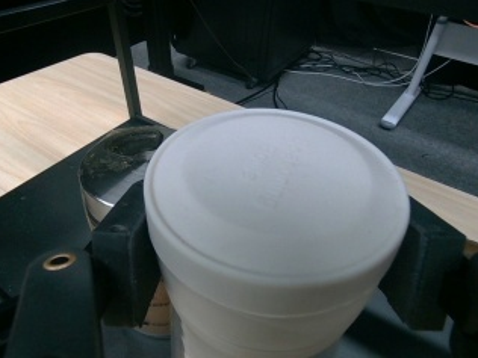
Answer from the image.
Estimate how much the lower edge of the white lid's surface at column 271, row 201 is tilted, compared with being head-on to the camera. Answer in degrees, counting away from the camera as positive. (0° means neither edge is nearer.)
-43
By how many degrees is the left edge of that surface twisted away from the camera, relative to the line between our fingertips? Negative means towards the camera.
-1
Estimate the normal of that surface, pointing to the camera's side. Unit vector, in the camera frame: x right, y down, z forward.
x=0.04, y=-0.72, z=-0.69
